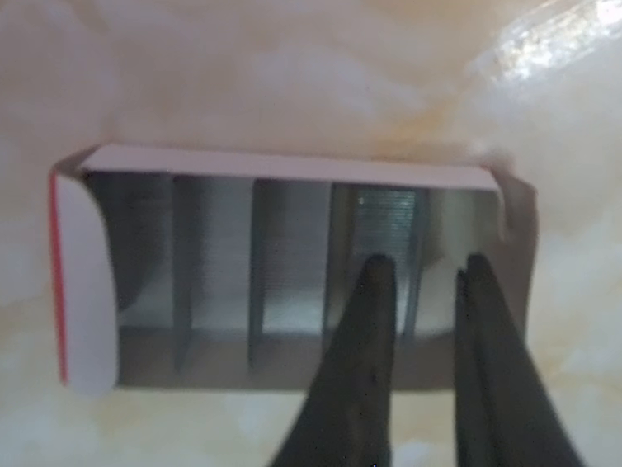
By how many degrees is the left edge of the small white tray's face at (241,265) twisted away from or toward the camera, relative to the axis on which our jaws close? 11° toward
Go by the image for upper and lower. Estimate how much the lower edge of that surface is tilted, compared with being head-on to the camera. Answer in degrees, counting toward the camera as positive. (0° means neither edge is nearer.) -40
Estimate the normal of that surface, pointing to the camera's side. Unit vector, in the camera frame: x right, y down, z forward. (0.04, 0.62, -0.79)
